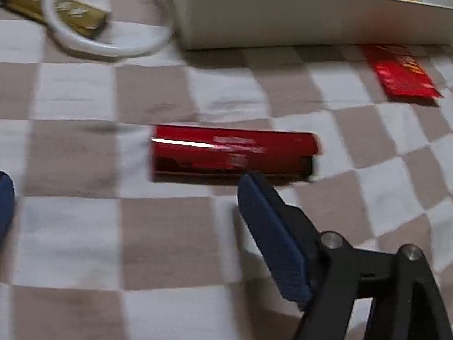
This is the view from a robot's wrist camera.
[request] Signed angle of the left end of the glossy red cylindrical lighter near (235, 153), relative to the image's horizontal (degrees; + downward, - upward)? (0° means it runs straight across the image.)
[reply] -2
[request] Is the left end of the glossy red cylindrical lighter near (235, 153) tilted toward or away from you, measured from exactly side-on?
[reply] Toward me
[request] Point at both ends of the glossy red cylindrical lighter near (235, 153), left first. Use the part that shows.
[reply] (151, 148) and (319, 154)
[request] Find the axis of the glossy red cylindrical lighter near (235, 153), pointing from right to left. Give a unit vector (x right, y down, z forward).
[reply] (-0.96, -0.04, -0.28)
